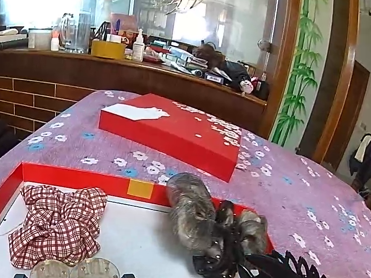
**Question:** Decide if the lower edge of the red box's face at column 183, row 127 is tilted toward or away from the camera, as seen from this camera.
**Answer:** Toward.

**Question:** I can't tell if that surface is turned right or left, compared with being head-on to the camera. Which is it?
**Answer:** Right.

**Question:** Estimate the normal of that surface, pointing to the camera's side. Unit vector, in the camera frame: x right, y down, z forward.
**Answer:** [0.30, -0.89, -0.34]

